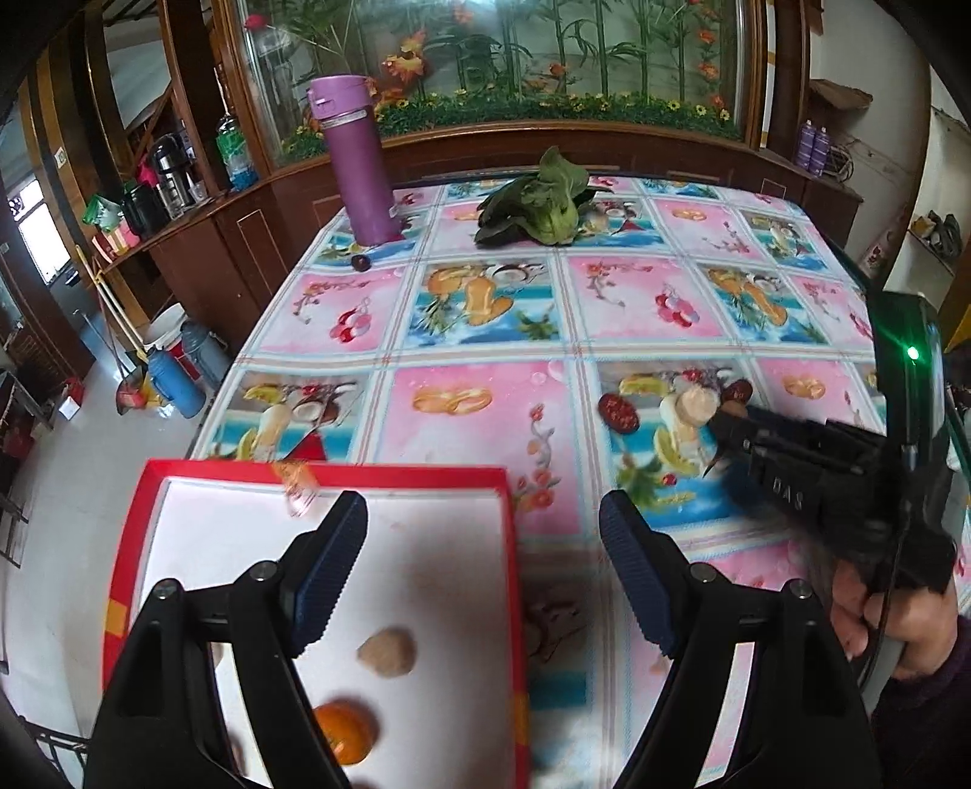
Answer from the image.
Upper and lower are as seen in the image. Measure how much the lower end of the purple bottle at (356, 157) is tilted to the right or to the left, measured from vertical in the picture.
13 degrees to the right
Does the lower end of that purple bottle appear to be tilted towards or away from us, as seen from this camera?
away from us
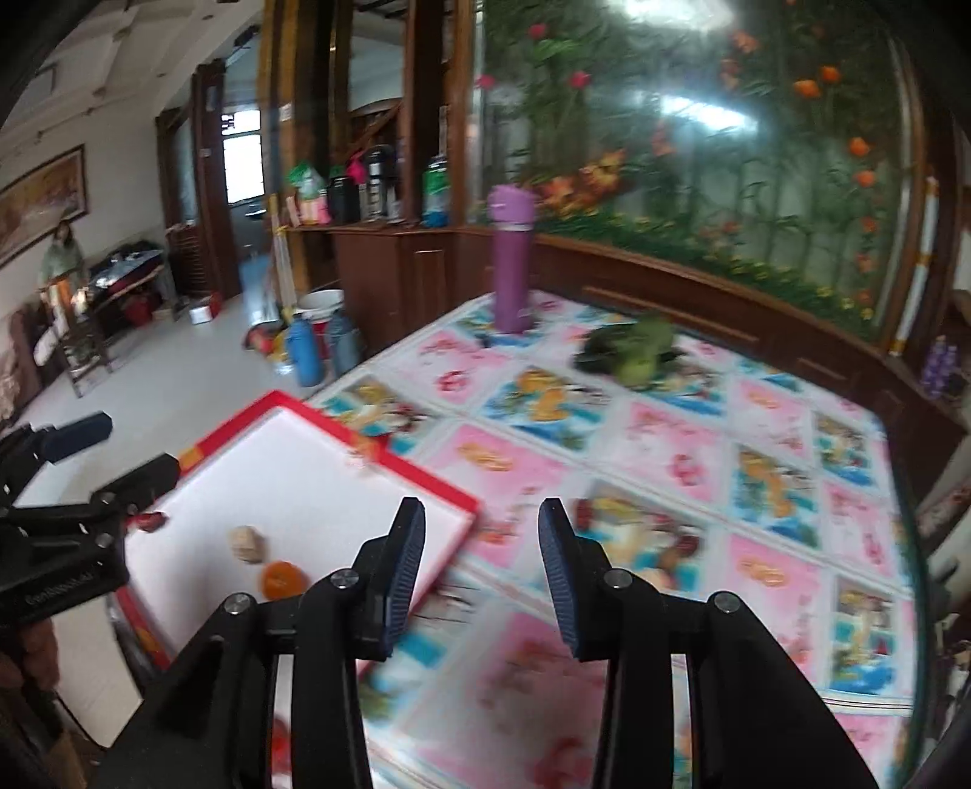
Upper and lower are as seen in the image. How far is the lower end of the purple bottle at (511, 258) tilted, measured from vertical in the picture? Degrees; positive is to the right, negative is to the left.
-1
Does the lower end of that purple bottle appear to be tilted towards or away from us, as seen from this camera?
away from us
